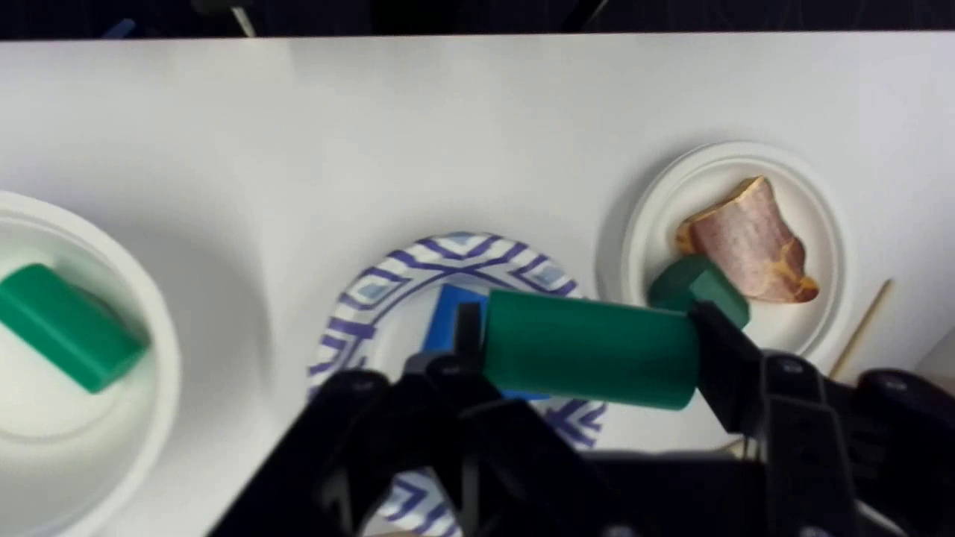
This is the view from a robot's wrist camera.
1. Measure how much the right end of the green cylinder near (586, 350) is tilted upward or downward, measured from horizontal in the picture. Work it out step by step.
Ends: right (698, 362); left (482, 339)
Result: downward by 6°
